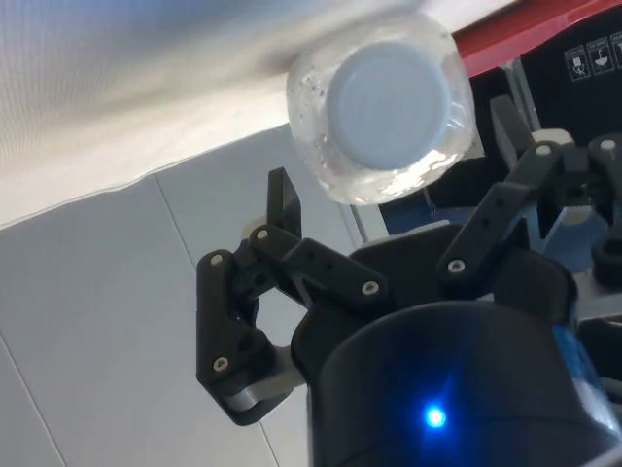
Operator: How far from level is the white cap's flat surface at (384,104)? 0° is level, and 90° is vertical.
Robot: 84 degrees
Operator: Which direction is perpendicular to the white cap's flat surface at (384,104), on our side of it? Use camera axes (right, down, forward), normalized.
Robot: (-0.06, 0.27, -0.96)
